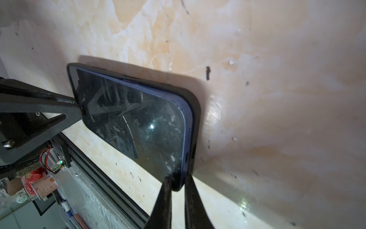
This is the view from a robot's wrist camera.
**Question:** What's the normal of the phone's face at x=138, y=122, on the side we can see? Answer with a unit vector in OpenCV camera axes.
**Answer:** (-0.52, 0.37, -0.77)

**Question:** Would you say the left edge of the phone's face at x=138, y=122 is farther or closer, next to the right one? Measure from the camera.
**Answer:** Farther.

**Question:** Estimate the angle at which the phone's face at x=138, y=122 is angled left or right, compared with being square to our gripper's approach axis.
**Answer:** Left by 34°.

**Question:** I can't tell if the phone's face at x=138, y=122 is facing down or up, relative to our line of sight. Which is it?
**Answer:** Down.

